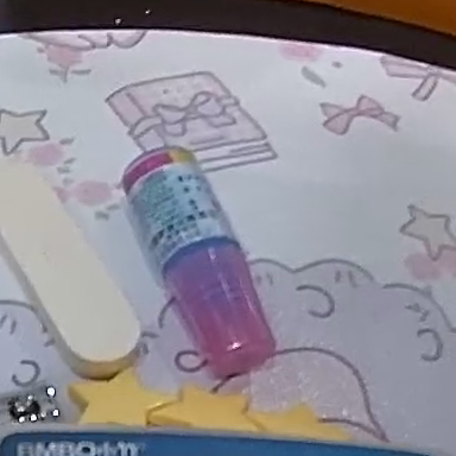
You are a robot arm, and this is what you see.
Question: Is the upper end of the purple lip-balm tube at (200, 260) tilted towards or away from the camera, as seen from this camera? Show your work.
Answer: Ends: upper (147, 152); lower (249, 371)
Axis, lower to upper (right, down, forward): x=-0.37, y=-0.84, z=0.40
Result: away from the camera

